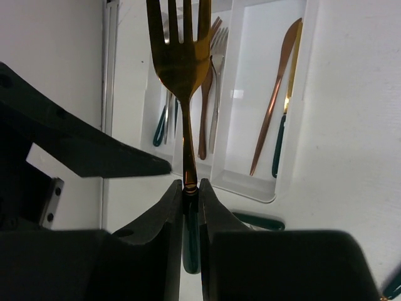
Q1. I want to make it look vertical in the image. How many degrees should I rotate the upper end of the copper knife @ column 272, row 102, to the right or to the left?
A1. turn it left by 16 deg

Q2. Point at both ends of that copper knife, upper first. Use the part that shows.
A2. column 296, row 17 and column 251, row 175

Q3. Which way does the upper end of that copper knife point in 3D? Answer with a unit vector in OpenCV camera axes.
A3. x=0.23, y=-0.95, z=-0.20

